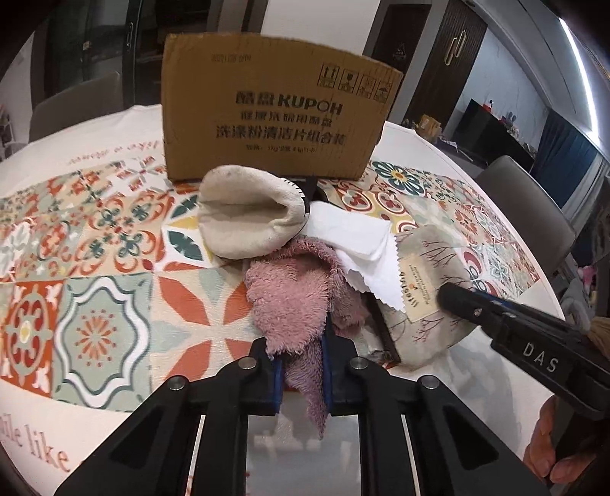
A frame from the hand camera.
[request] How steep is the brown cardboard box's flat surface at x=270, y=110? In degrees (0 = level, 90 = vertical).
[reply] 90°
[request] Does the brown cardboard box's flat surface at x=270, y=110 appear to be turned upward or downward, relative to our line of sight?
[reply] down
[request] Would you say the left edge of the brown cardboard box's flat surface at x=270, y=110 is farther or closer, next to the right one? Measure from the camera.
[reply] closer
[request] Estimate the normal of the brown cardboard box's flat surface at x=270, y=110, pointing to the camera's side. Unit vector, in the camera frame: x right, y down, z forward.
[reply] [0.29, 0.76, -0.58]
